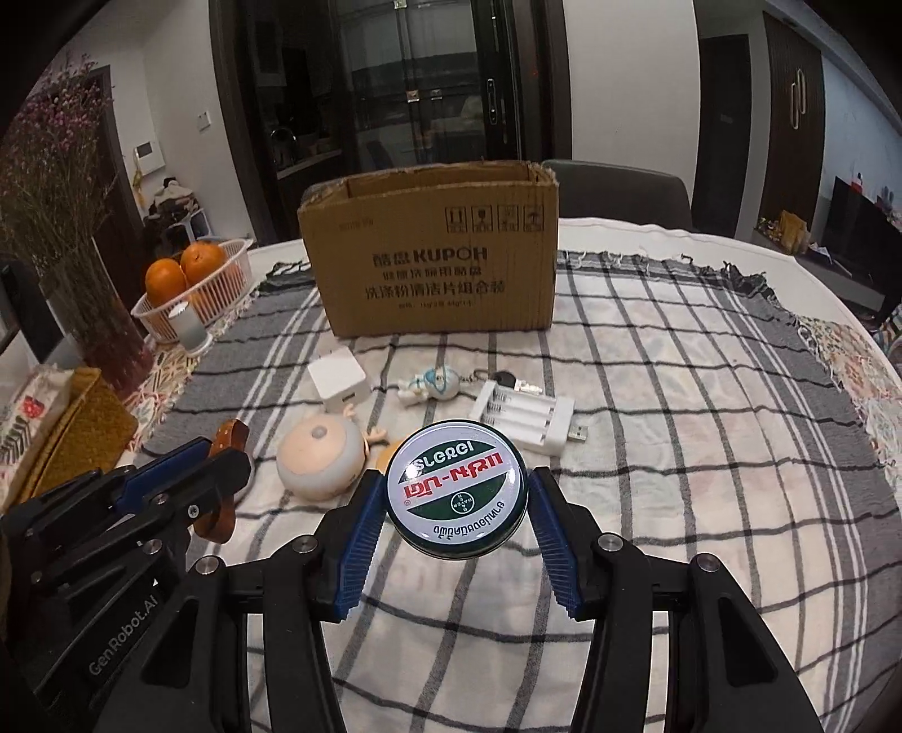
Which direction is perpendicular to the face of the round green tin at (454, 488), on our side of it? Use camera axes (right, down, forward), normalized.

(-0.10, -0.63, -0.77)

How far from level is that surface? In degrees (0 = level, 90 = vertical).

9°

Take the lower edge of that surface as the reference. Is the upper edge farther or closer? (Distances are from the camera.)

farther

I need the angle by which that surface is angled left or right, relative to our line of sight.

left by 6°

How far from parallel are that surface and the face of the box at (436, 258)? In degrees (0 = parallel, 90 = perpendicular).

81°

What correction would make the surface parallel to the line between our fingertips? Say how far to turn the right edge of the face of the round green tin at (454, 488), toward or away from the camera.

turn it away from the camera by 6°

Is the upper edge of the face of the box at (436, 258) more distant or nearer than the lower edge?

nearer

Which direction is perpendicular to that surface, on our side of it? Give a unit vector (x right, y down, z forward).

(-0.09, 0.68, -0.73)

